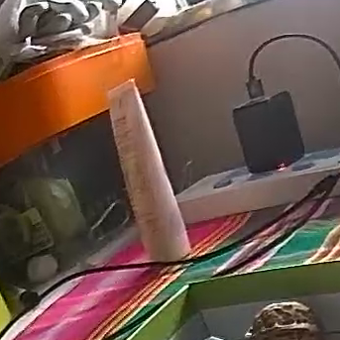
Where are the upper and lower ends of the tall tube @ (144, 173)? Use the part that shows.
(120, 83) and (172, 264)
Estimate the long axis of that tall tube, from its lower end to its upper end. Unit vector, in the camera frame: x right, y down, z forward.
(-0.31, -0.95, -0.06)
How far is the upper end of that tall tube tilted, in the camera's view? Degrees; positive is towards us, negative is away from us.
3
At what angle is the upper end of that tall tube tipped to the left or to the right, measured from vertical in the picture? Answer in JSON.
{"direction": "left", "degrees": 16}
